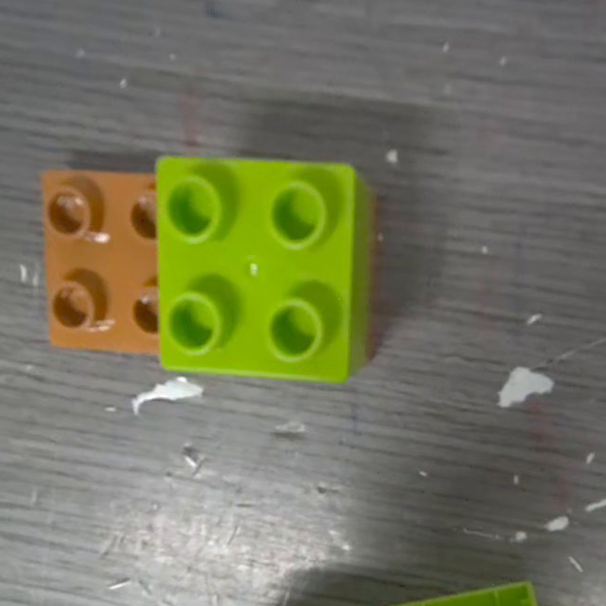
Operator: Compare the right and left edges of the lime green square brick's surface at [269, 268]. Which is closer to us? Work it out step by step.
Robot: Normal (right, down, forward): (-0.24, 0.04, -0.97)
Result: Right.
